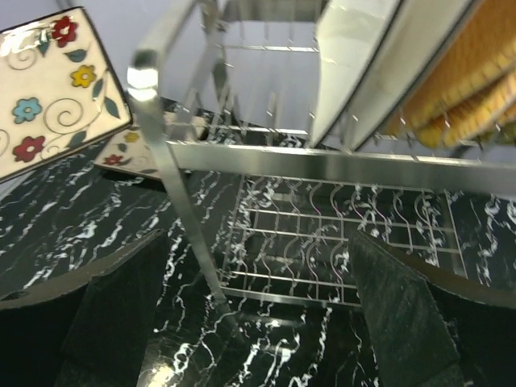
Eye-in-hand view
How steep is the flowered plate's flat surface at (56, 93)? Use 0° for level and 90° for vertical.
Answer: 25°
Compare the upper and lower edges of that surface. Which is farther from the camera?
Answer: The upper edge
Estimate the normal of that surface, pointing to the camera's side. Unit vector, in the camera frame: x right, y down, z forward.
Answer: [0.01, -0.20, -0.98]
